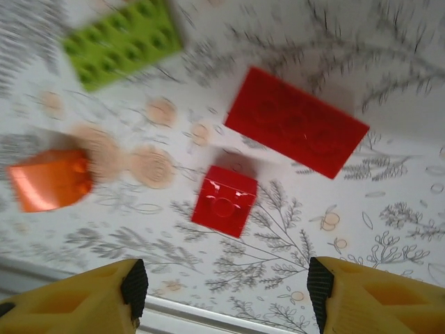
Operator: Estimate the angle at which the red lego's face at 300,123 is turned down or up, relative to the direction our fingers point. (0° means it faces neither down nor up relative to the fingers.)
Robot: 5 degrees up
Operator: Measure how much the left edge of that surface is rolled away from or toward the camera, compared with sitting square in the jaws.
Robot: 9 degrees away
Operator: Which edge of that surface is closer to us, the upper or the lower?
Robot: upper
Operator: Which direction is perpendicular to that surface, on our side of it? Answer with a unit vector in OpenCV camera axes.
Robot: (-0.16, 0.35, -0.92)
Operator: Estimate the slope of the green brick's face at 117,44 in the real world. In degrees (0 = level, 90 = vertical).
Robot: 2 degrees
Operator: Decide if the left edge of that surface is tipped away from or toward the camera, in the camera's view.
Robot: away
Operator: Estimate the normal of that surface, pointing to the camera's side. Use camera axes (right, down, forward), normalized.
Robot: (-0.17, 0.33, -0.93)
